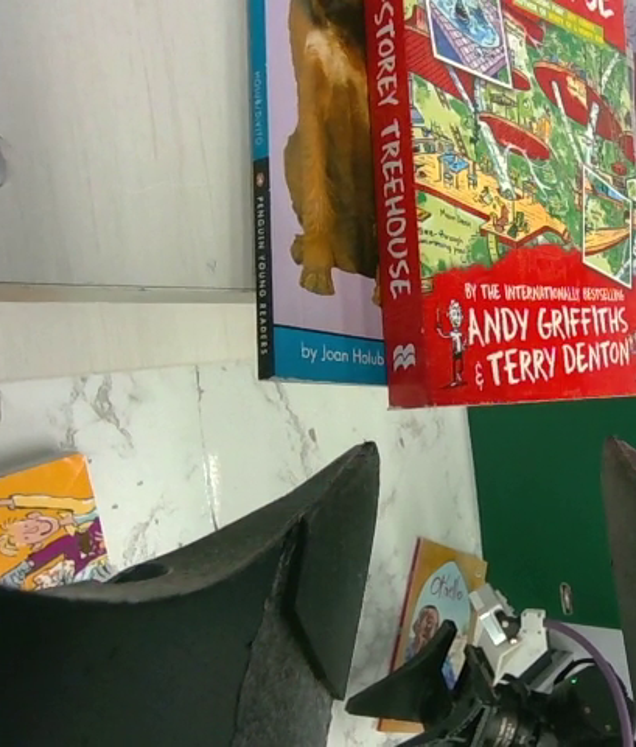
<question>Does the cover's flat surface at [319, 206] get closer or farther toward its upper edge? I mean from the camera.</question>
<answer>Farther</answer>
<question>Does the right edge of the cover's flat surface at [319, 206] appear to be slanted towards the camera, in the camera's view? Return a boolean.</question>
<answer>False</answer>
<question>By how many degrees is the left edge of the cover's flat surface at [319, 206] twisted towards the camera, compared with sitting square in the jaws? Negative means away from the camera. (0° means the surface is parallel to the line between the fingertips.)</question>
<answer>56</answer>
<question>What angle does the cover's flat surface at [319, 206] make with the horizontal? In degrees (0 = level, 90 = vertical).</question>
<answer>1 degree</answer>
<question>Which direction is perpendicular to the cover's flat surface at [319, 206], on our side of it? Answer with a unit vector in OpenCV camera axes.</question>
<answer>[0.64, -0.09, -0.76]</answer>
